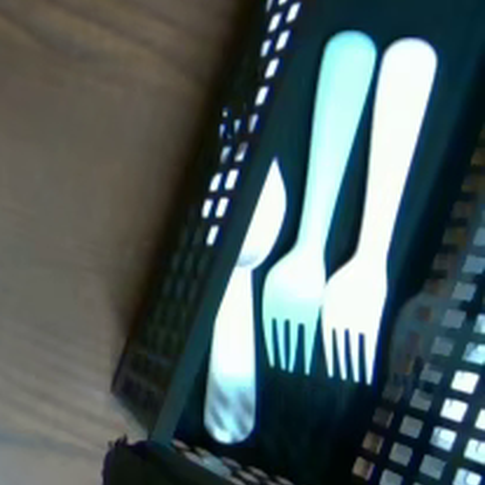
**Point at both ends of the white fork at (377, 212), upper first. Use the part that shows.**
(416, 38) and (341, 378)

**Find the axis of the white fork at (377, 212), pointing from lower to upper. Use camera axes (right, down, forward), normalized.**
[0.19, -0.98, 0.08]

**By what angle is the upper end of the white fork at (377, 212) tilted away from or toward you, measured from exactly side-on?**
Away from me by 8°.

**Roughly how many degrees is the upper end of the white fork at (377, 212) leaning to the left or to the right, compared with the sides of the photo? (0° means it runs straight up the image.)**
To the right by 12°.

